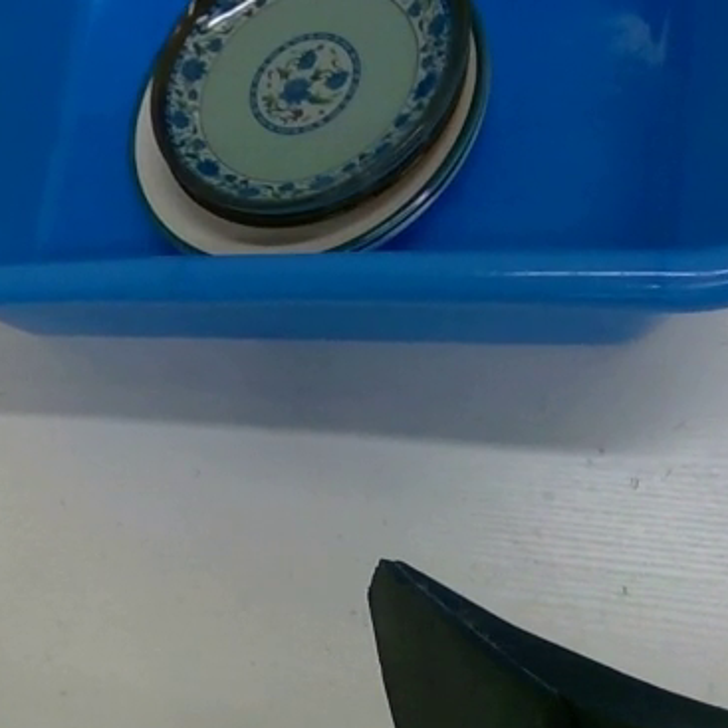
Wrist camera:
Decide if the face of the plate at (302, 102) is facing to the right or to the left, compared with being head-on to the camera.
to the left
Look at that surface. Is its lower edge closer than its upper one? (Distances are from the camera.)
yes
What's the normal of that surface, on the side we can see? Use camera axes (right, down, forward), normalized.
[-0.18, -0.34, -0.93]
